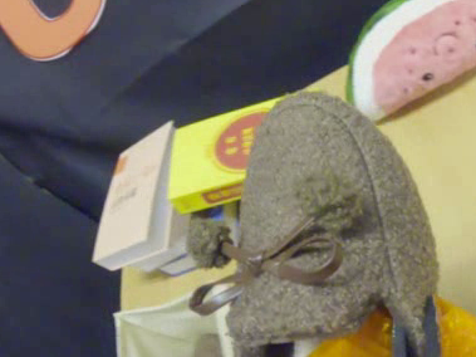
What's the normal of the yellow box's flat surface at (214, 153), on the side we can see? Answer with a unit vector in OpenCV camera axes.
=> x=-0.37, y=-0.61, z=-0.70
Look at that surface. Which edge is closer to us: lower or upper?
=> Lower.
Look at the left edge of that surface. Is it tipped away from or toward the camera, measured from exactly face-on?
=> Away.
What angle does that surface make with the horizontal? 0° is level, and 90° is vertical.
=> 18°.
